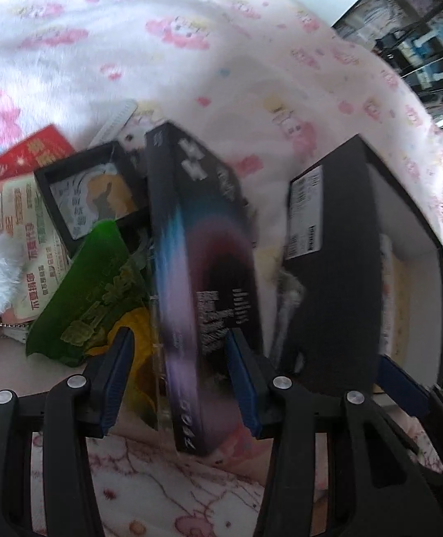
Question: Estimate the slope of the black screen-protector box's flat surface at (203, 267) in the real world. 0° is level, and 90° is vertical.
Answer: 31 deg

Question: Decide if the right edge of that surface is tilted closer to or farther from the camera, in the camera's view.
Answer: Farther

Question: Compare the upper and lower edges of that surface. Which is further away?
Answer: Upper

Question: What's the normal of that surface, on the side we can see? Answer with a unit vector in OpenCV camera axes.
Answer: x=0.85, y=-0.16, z=-0.50

